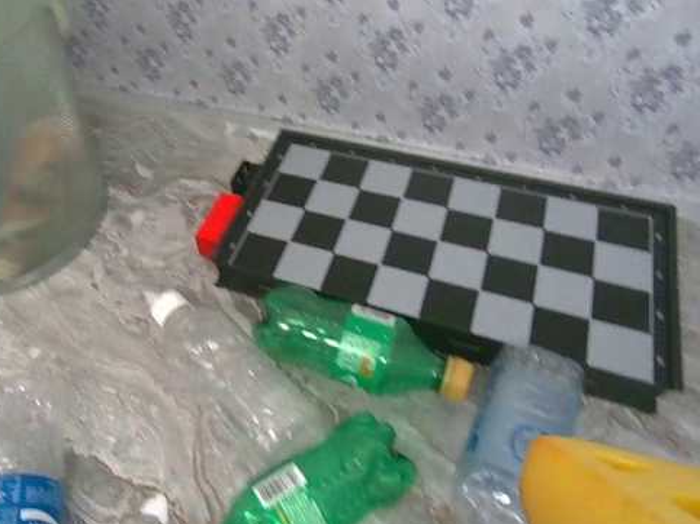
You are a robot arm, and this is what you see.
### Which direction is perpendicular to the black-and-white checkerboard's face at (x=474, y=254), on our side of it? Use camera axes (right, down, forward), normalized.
(0.05, -0.61, -0.79)

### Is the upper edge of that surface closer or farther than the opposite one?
Farther

